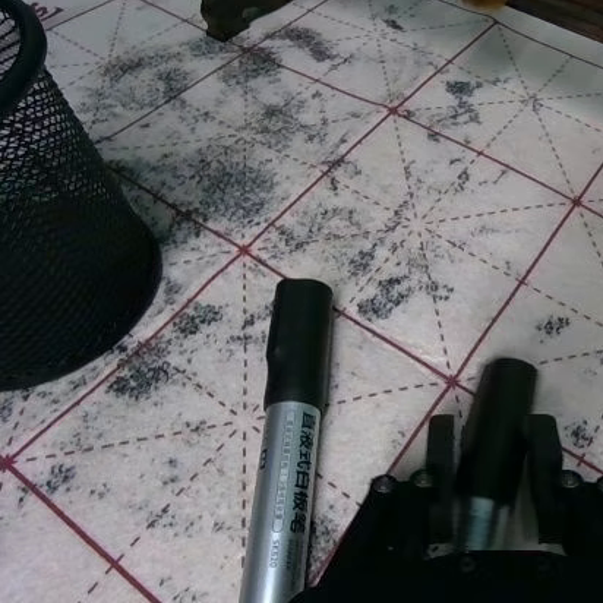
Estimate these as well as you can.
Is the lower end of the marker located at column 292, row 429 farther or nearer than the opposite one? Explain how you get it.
Ends: lower column 276, row 602; upper column 306, row 279
Axis, upper to lower (right, down, forward): (-0.08, 0.87, -0.48)
Result: nearer
